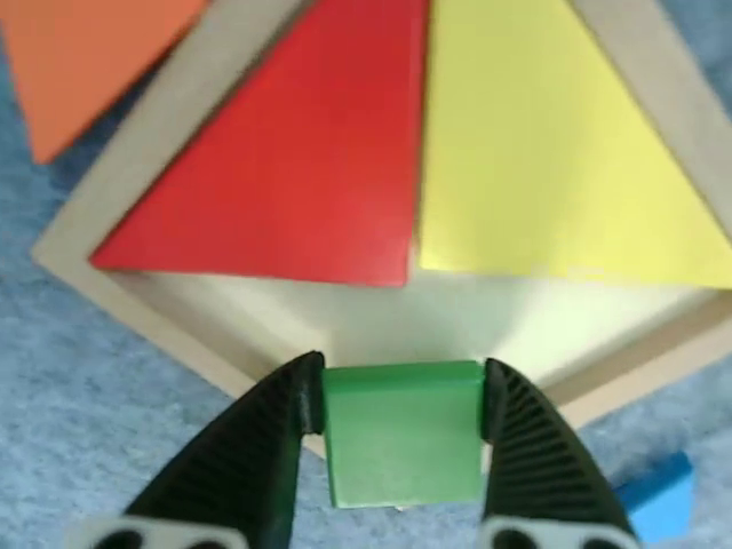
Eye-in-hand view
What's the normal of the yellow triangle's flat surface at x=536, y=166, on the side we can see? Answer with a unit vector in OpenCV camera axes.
(-0.08, 0.53, -0.84)
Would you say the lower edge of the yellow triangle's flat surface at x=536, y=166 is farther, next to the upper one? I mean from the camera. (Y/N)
Y
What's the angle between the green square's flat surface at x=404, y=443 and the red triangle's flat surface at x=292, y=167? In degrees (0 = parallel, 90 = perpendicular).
12 deg.
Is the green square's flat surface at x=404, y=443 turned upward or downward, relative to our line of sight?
Down.
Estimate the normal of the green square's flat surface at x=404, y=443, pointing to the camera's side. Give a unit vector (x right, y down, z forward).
(-0.03, 0.36, -0.93)
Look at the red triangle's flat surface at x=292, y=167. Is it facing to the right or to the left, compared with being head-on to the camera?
Left.
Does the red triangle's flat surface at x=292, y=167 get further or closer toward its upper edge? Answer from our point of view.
Closer.
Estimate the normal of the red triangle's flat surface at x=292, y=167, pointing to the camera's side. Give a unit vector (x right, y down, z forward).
(-0.10, 0.54, -0.84)
